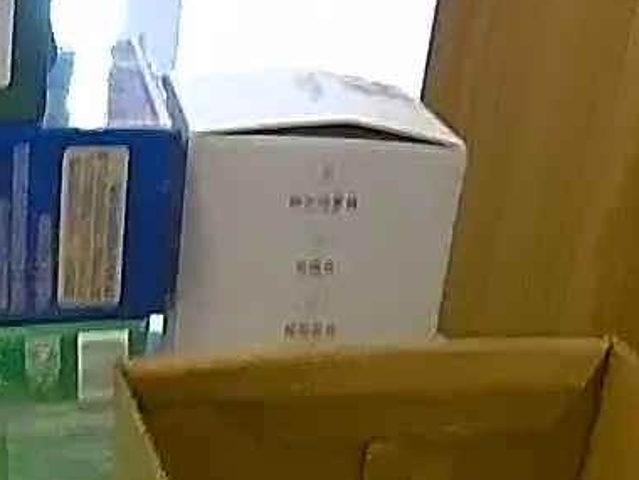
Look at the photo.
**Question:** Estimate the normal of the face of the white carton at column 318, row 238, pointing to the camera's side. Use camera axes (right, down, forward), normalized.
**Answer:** (0.25, 0.32, -0.91)

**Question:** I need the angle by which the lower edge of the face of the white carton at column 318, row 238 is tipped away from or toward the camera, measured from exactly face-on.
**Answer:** Away from the camera by 19 deg.

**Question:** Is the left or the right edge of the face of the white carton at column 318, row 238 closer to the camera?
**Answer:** The left edge.

